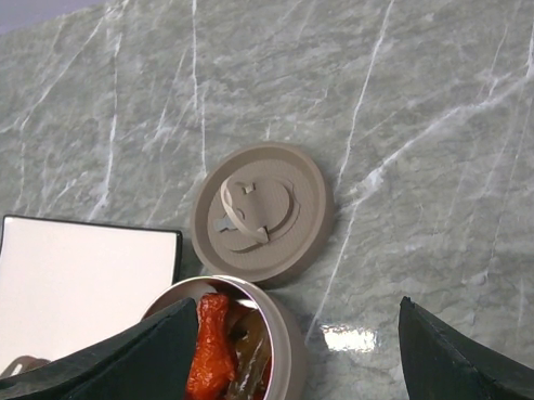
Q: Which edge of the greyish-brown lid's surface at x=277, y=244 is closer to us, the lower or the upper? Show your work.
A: Normal (right, down, forward): x=-0.43, y=-0.39, z=-0.81
Result: The lower edge
